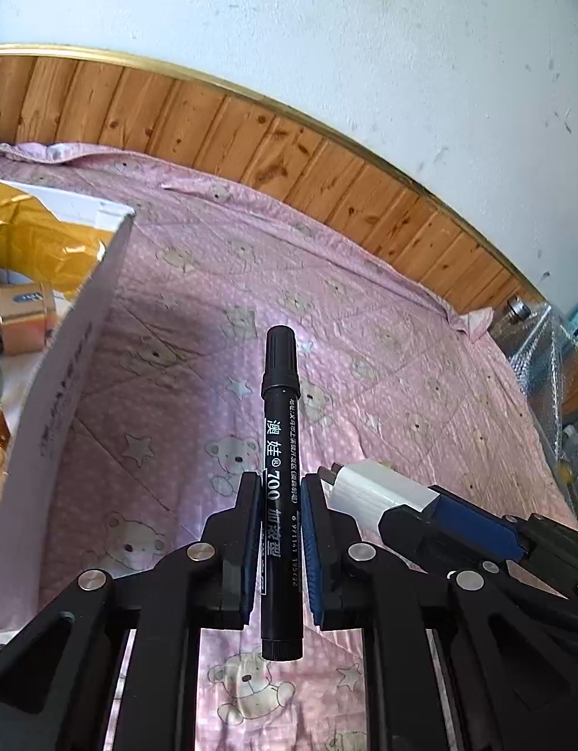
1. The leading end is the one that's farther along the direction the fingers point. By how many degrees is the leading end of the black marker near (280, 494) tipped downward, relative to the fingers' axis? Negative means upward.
-43
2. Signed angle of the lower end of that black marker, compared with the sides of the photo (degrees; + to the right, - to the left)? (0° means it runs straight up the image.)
-1
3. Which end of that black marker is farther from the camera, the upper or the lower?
upper
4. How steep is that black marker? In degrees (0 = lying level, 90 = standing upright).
8°
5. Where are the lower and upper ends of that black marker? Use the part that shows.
(279, 660) and (282, 326)
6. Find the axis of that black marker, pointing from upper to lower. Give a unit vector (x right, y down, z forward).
x=0.00, y=0.83, z=-0.56
